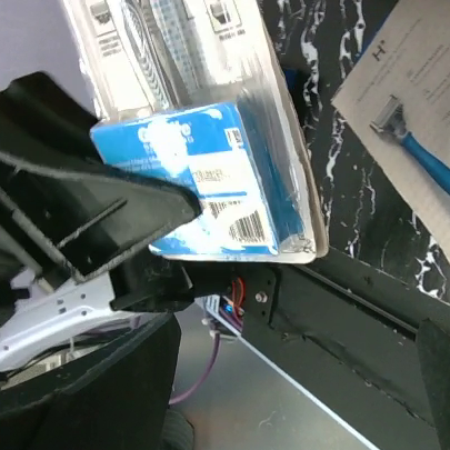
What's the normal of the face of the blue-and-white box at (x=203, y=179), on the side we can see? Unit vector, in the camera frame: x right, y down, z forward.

x=-0.51, y=0.50, z=-0.70

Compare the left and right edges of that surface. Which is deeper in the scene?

Left

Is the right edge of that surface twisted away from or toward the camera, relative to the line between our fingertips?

Toward

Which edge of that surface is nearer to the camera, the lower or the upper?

Upper

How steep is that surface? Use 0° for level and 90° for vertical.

33 degrees

